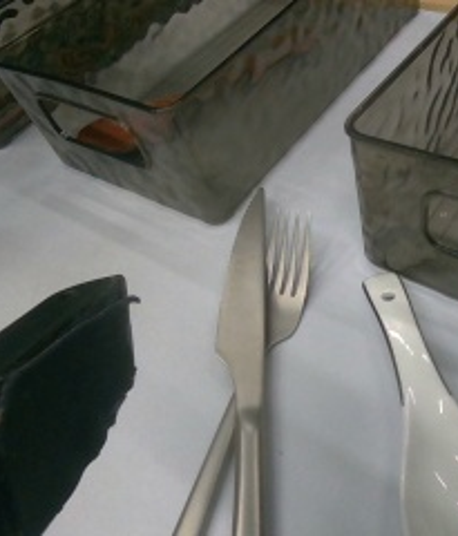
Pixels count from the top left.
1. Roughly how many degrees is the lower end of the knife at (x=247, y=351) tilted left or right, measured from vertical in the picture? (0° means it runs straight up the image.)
Right by 1°
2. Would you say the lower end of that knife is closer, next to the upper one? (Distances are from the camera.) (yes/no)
Yes
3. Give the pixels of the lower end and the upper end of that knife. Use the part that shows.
(x=249, y=534) and (x=246, y=188)
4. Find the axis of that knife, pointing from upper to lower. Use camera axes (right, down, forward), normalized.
(-0.01, 0.81, -0.59)
